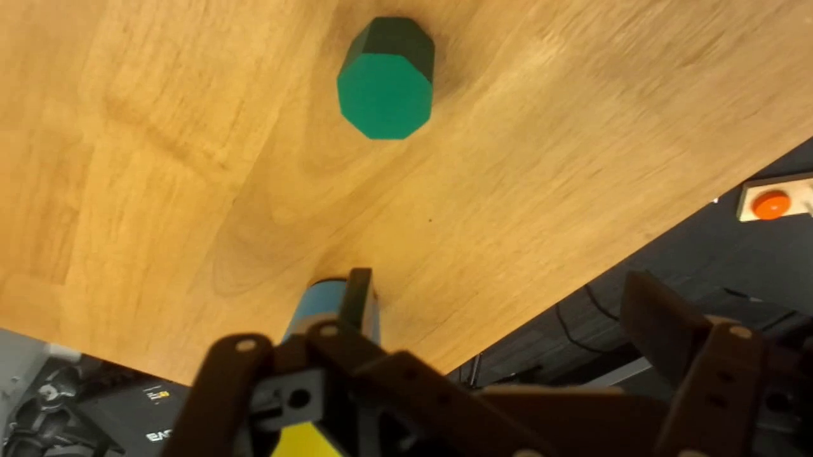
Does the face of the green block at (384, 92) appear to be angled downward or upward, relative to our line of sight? downward
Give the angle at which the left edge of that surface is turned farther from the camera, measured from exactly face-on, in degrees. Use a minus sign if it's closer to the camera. 7
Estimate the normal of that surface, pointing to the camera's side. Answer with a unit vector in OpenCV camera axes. x=-0.07, y=0.69, z=-0.72
